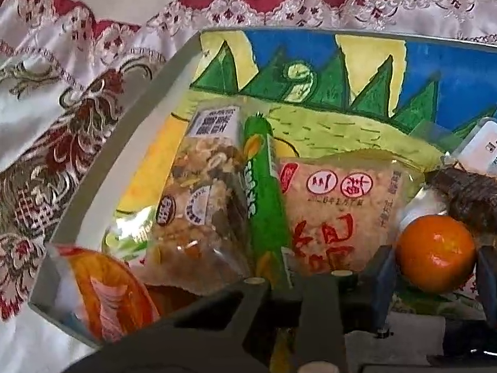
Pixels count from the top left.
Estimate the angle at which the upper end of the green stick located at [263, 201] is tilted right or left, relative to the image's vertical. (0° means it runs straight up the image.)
Left by 7°.
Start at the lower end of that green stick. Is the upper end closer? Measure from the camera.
No.
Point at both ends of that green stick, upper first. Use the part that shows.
[256, 114] and [277, 289]
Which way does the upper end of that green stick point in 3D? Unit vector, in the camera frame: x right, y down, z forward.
[-0.05, -0.68, 0.73]
